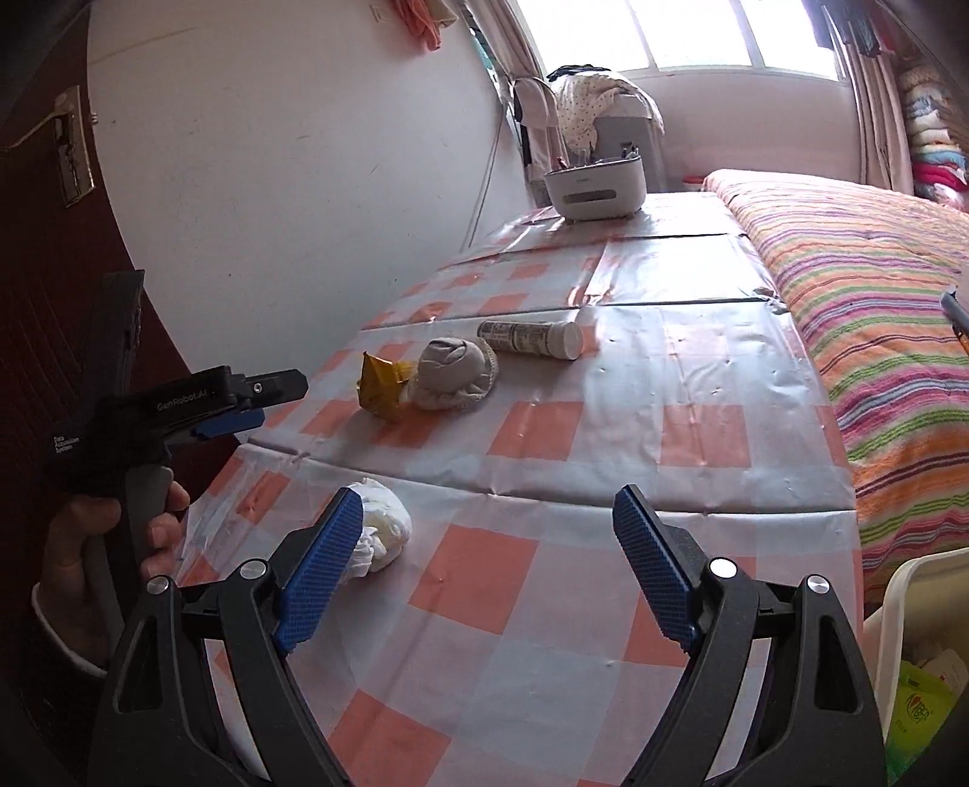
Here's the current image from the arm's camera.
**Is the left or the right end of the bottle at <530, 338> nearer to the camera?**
right

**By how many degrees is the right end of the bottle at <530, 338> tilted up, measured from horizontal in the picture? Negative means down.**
-4

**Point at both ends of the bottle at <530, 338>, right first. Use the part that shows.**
<583, 342> and <477, 335>

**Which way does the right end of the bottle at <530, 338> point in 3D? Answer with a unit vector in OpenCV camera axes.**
(0.74, 0.15, -0.66)

